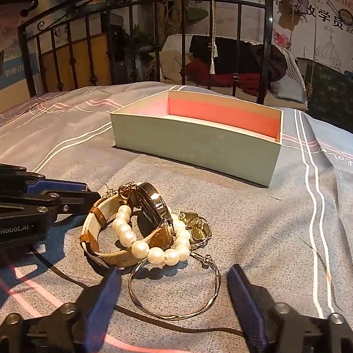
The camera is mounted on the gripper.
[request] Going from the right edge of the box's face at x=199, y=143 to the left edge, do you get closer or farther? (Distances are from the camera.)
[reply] Farther.
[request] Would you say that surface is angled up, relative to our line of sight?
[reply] No.
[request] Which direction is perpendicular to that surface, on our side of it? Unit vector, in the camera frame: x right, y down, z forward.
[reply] (-0.45, 0.49, -0.75)
